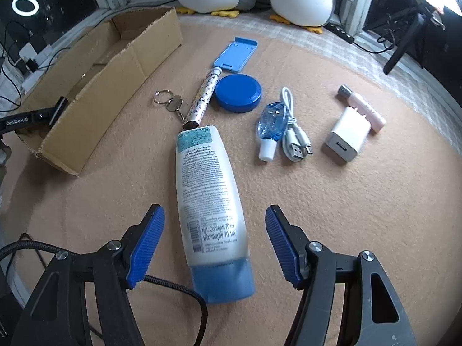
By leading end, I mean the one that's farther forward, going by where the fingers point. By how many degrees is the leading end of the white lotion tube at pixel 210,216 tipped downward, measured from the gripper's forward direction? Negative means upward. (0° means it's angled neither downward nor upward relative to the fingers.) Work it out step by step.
Ends: upper 195,127; lower 226,303
Axis, lower to upper (right, down, forward): x=-0.21, y=-0.89, z=0.41
Fingers: x=-0.08, y=-0.33, z=0.94
Result: -45

